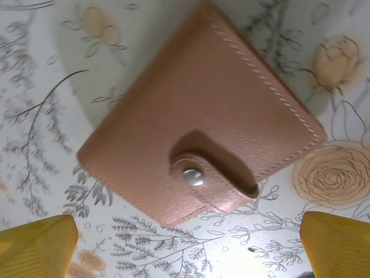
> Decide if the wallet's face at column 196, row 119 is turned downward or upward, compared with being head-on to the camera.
Down
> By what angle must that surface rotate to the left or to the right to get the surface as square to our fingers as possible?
Turn it right by 11 degrees
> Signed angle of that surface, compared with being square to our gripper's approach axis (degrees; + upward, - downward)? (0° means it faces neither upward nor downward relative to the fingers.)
-7
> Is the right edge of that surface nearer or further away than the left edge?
Nearer
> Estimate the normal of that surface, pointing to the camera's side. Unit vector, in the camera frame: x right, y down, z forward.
x=-0.19, y=0.53, z=-0.83
